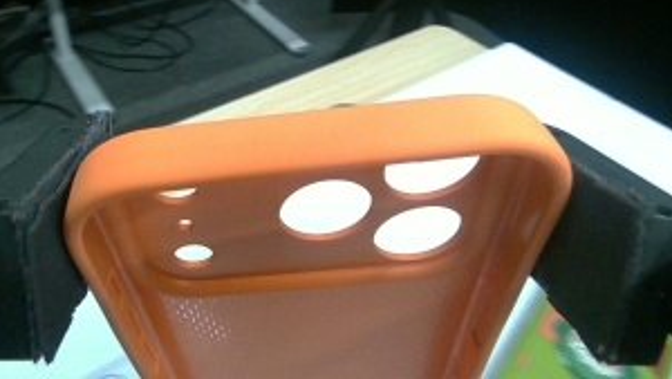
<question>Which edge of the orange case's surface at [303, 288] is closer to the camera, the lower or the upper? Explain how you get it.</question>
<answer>Normal (right, down, forward): x=0.14, y=0.68, z=-0.72
Result: Upper.</answer>
